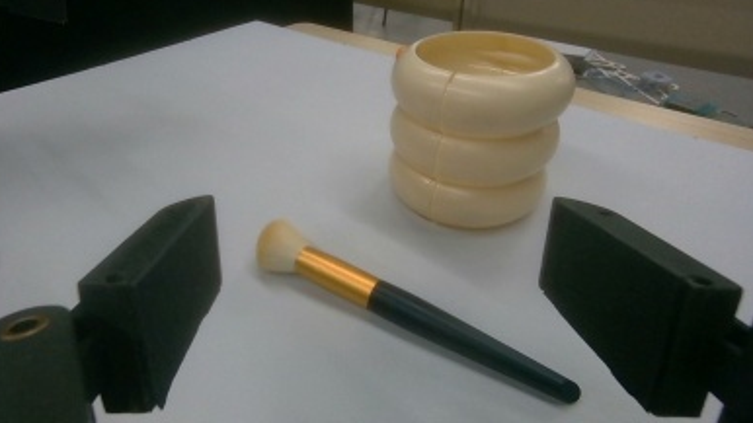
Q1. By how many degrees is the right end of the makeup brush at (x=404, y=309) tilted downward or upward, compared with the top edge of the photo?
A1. down by 26°

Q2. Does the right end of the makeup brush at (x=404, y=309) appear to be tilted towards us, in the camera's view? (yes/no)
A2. yes

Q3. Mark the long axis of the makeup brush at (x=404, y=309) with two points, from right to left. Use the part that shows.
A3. (x=579, y=396) and (x=258, y=237)

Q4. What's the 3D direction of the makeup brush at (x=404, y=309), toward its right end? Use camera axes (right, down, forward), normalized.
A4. (0.88, 0.36, -0.32)

